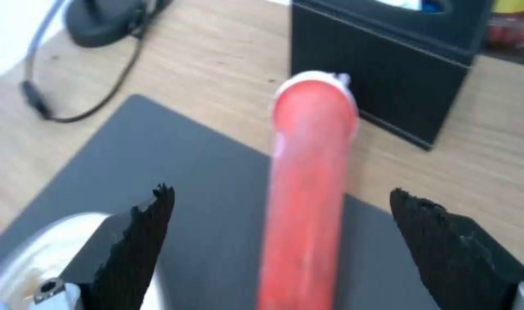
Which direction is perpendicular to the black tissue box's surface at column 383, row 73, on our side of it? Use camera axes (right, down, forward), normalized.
(-0.54, 0.65, -0.53)
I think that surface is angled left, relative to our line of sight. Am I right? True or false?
True.
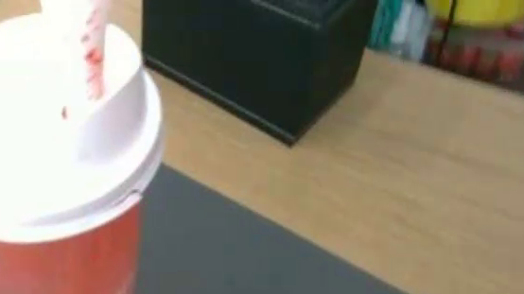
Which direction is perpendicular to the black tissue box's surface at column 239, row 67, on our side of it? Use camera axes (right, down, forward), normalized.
(-0.49, 0.42, -0.76)
